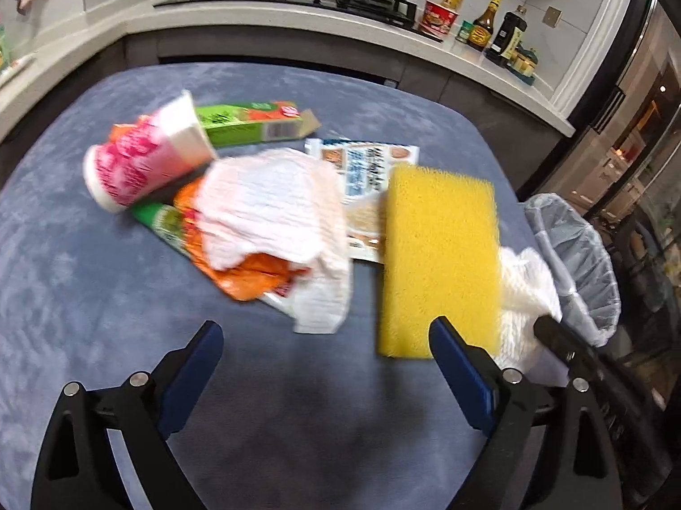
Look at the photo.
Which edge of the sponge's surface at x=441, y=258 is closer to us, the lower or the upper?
Lower

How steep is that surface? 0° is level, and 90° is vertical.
22 deg

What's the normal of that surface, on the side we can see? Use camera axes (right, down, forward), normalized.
(0.05, -0.21, -0.98)

